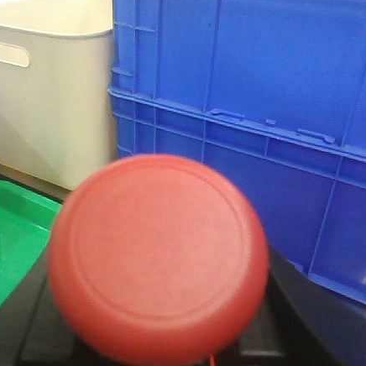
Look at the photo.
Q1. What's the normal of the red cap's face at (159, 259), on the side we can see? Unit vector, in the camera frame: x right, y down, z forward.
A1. x=0.11, y=-0.54, z=-0.84

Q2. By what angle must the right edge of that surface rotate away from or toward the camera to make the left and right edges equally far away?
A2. turn it 4° toward the camera

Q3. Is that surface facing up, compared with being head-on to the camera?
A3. yes

